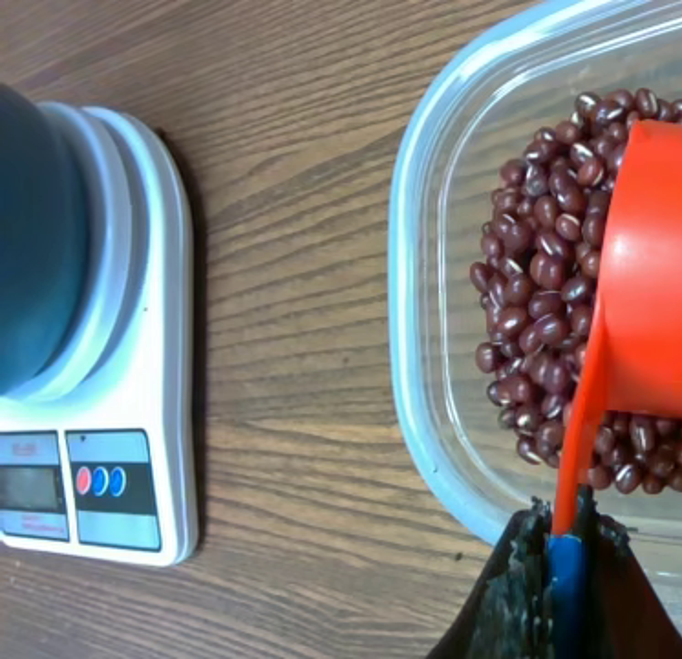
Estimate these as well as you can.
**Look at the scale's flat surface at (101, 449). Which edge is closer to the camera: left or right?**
Right.

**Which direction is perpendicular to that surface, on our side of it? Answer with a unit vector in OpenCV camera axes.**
(-0.72, 0.04, -0.69)

